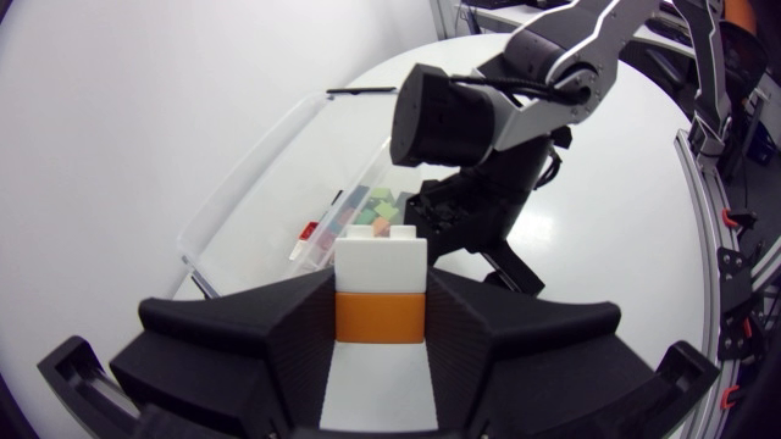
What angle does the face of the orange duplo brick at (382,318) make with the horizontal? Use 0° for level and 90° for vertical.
39 degrees
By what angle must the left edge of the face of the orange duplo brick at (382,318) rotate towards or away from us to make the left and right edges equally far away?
0 degrees
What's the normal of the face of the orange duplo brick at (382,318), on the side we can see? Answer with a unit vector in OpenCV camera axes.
x=0.03, y=-0.03, z=-1.00
